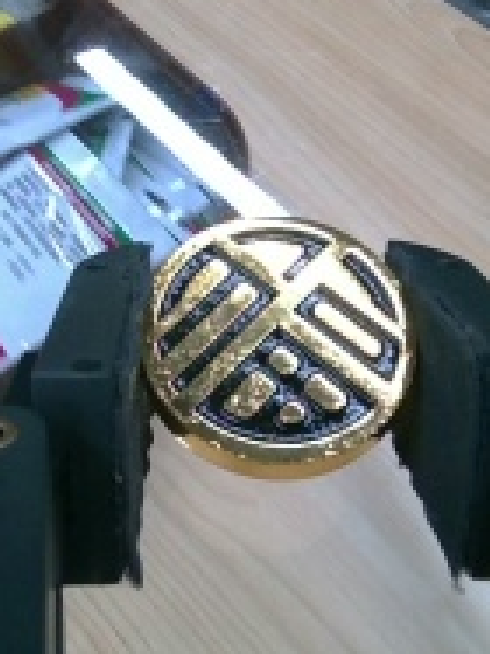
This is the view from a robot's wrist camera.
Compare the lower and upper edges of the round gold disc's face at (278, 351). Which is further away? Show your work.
Normal (right, down, forward): (-0.03, -0.43, -0.90)
Result: upper
